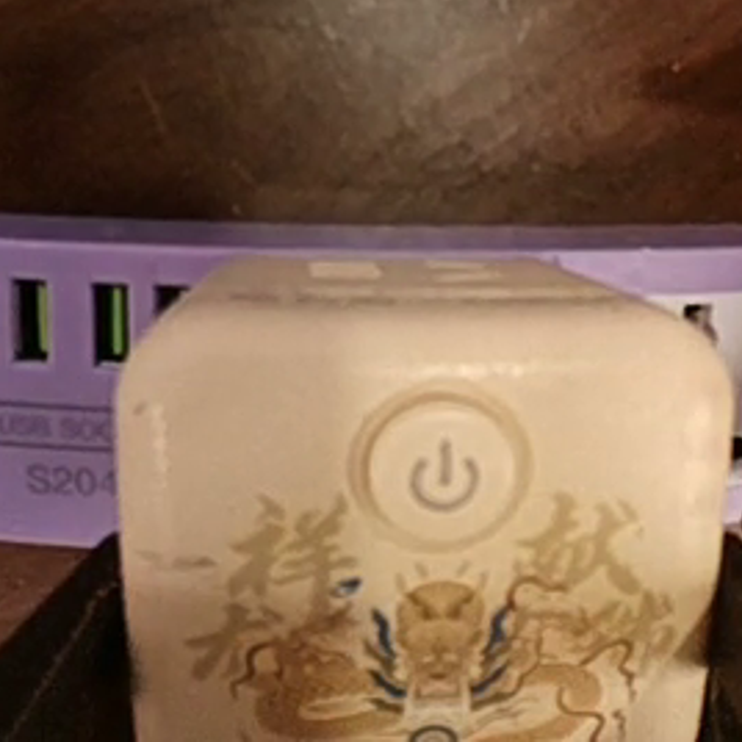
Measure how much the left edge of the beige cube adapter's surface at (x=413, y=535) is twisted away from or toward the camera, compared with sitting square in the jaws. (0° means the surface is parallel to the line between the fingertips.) 7° toward.
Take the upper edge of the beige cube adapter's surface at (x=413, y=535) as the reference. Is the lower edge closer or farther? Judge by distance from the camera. Farther.
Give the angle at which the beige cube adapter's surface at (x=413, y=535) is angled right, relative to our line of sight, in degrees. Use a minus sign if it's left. 7
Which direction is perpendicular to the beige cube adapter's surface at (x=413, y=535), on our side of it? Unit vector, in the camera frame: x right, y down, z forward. [0.06, 0.20, -0.98]
